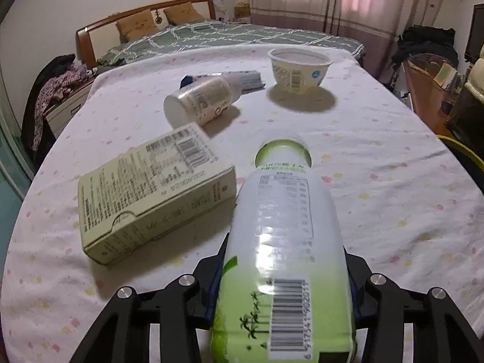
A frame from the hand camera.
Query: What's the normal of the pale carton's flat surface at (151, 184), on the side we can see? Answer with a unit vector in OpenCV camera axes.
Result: [-0.03, -0.67, -0.74]
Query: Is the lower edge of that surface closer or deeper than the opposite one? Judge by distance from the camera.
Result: closer
